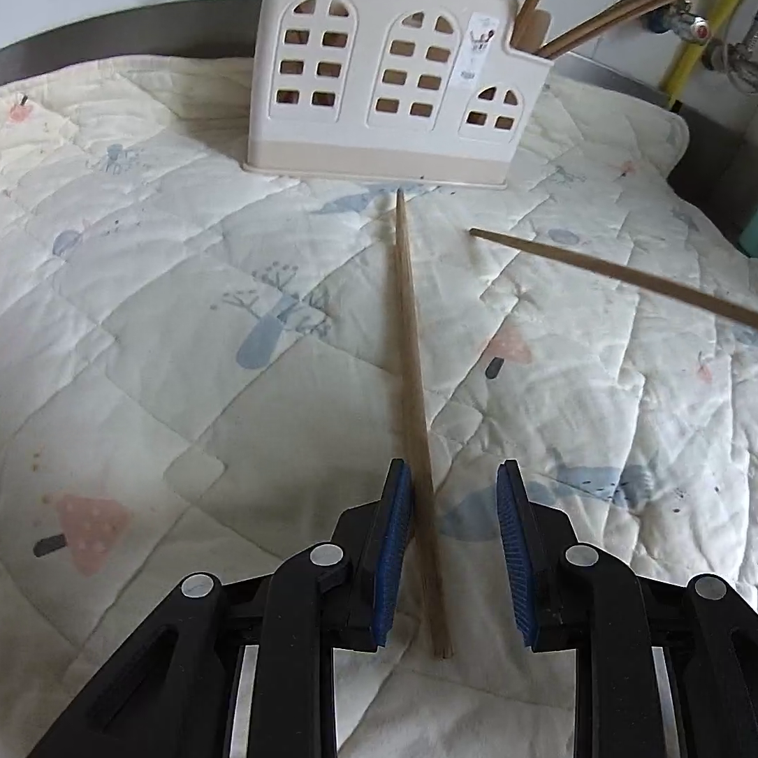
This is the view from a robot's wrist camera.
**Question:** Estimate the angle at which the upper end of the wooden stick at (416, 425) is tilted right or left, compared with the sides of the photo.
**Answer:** left by 5 deg

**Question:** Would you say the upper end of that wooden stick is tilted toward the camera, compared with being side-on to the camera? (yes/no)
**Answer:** no

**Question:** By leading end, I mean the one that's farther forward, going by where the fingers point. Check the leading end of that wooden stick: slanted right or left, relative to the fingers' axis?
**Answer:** left

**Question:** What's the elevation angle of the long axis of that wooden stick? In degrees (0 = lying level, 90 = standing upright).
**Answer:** 1 deg

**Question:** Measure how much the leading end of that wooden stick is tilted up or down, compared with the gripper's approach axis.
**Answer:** up by 36 deg

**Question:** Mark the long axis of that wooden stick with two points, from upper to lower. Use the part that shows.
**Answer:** (400, 190) and (440, 658)

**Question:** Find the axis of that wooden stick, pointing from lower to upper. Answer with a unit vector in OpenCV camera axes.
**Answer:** [-0.01, -0.80, 0.60]

